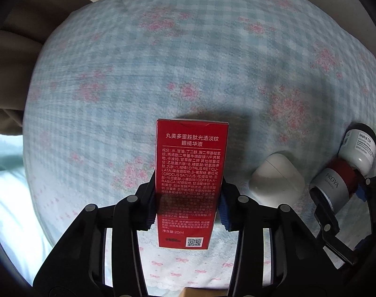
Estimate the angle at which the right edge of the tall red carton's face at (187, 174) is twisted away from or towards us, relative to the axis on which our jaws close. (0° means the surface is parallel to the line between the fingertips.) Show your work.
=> Normal (right, down, forward): x=0.00, y=0.24, z=-0.97
Line between the fingertips: x=1.00, y=0.01, z=0.01
Result: 1 degree towards us.
